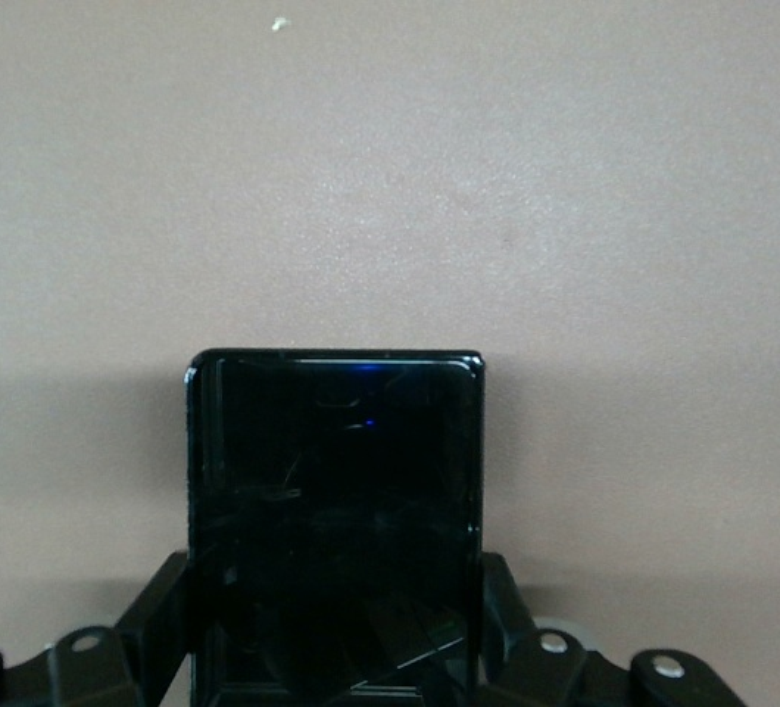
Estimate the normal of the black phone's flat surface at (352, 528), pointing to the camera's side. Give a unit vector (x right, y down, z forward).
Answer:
x=0.03, y=0.05, z=-1.00
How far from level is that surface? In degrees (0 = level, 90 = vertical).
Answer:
1°.
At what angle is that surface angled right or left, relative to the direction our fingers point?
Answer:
0°.
